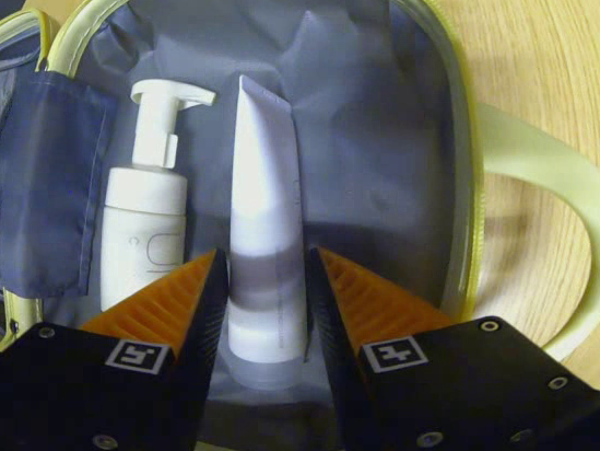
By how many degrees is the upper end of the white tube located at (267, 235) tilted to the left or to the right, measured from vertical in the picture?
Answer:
Right by 1 degree.
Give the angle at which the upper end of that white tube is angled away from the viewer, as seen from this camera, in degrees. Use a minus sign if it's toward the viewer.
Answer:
-2
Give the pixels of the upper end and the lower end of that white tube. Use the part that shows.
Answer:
(269, 76) and (265, 389)
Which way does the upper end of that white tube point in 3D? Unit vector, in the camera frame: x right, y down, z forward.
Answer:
x=-0.01, y=-1.00, z=0.01
